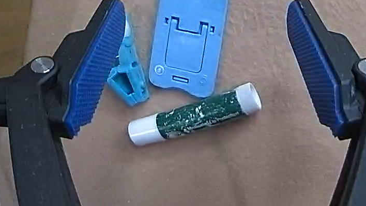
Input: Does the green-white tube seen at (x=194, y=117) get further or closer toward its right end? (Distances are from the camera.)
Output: closer
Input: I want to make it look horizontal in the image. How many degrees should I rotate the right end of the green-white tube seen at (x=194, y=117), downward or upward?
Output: turn it 18 degrees down
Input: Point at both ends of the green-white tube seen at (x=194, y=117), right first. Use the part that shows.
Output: (x=258, y=93) and (x=129, y=135)
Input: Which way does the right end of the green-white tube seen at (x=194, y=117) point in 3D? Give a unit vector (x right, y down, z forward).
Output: (0.87, -0.32, -0.36)
